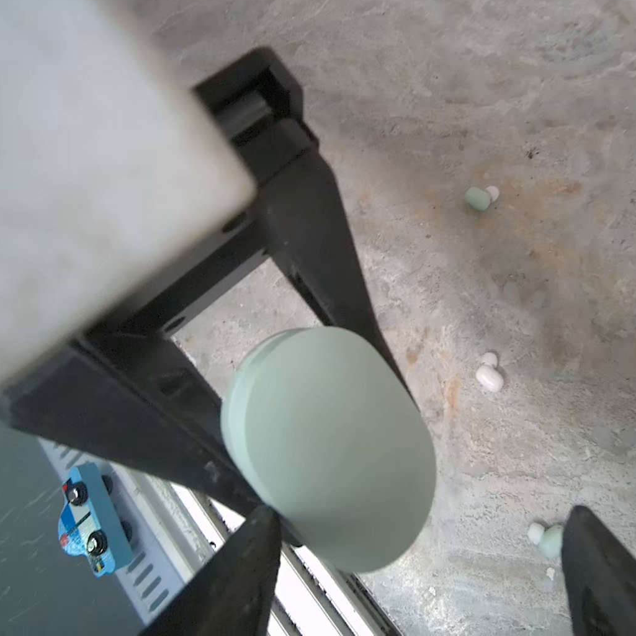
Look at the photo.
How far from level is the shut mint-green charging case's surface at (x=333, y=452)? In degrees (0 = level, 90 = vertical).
34°.

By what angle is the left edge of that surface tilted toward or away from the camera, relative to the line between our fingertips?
24° toward.

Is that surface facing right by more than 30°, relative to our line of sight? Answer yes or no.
No.

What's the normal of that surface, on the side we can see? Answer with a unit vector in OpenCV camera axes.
(0.21, -0.04, -0.98)

